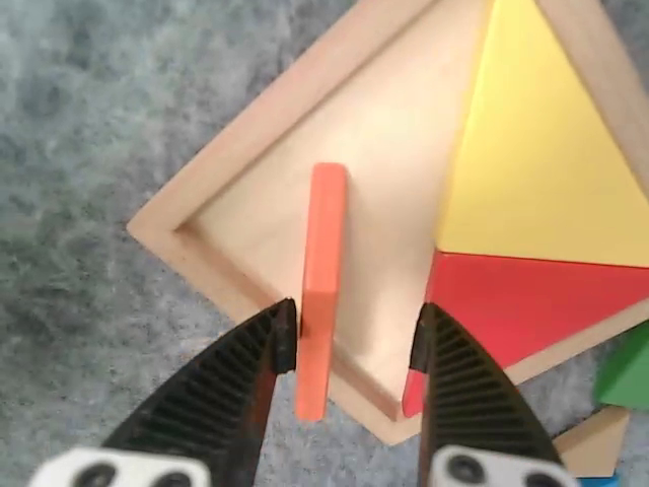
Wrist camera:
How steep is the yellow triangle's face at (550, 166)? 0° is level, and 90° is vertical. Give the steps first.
Normal (right, down, forward): (-0.04, 0.47, -0.88)
Up: (-0.05, 0.50, -0.87)
Result: 2 degrees
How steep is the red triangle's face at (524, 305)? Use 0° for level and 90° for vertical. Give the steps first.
Normal (right, down, forward): (-0.06, 0.48, -0.87)
Up: (-0.05, 0.50, -0.87)
Result: 1 degree
